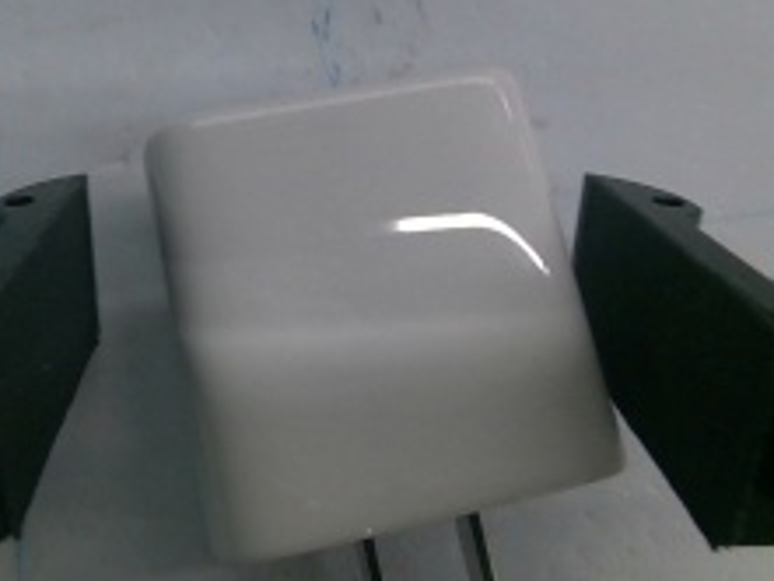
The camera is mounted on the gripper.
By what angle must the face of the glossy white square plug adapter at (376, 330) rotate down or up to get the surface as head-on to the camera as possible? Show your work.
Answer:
Normal (right, down, forward): (0.22, -0.14, -0.97)
Result: Turn it 5 deg down
